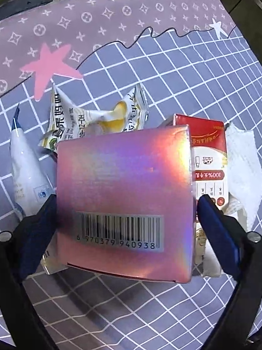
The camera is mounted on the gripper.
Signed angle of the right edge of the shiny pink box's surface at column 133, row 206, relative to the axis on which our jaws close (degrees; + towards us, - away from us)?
22
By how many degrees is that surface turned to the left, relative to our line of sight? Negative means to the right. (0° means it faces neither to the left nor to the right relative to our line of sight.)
19
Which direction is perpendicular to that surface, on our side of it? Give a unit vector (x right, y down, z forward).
x=-0.35, y=-0.07, z=-0.94
